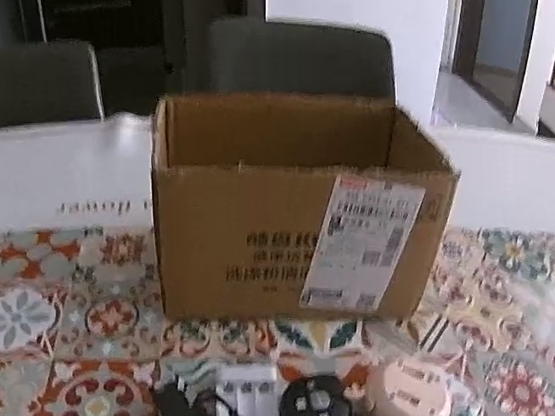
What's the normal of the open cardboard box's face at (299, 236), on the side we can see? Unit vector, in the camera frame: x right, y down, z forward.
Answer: [0.12, 0.56, -0.82]
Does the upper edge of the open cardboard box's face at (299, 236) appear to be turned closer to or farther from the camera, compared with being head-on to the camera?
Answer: Closer to the camera
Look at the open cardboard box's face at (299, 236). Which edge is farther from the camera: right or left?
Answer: The right edge
